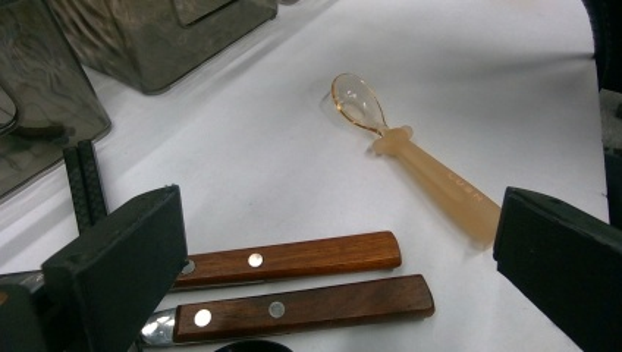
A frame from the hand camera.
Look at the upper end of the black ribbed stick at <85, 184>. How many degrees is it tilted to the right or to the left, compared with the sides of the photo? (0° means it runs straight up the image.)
Left by 11°.

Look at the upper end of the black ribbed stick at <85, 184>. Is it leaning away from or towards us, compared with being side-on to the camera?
Away.

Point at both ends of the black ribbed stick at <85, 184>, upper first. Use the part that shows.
<77, 140> and <93, 228>

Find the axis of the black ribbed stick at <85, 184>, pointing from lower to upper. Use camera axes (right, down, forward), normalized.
(-0.50, -0.70, 0.51)

